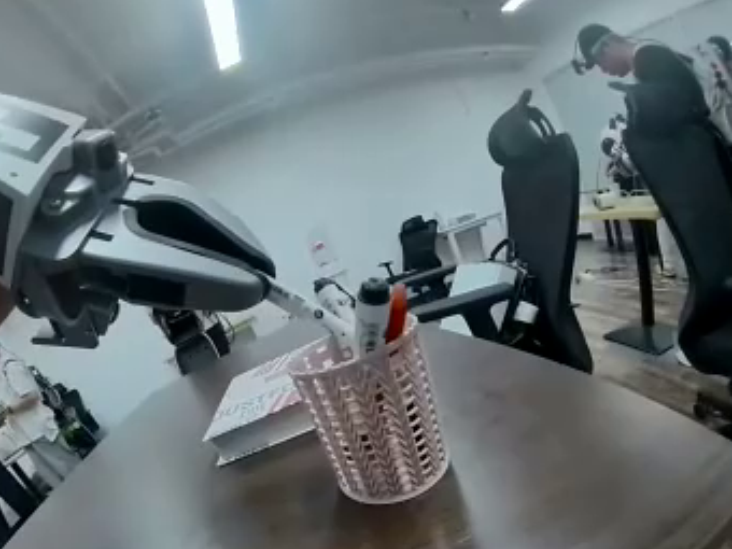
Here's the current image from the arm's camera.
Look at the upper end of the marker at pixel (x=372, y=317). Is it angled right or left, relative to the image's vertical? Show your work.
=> Ends: upper (x=377, y=278); lower (x=366, y=355)
Result: right
